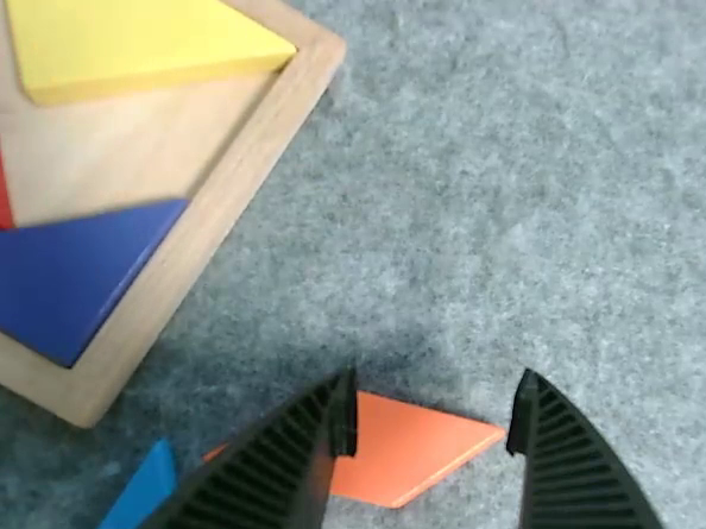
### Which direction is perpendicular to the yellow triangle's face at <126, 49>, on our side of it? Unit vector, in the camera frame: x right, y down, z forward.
x=0.10, y=-0.24, z=-0.96

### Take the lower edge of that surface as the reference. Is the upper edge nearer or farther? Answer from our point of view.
farther

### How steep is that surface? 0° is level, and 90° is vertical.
1°

